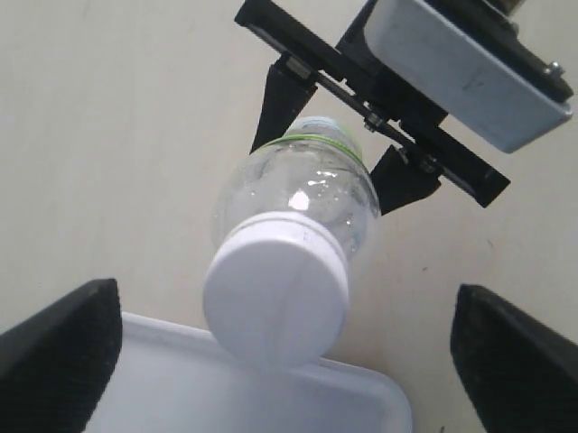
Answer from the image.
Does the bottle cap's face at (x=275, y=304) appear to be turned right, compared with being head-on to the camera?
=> no
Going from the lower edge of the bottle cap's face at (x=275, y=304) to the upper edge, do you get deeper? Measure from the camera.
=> no
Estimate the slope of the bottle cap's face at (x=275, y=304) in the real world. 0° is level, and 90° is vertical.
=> 23 degrees
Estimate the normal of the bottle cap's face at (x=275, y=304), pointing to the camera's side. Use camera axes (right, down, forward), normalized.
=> [-0.13, 0.26, -0.96]
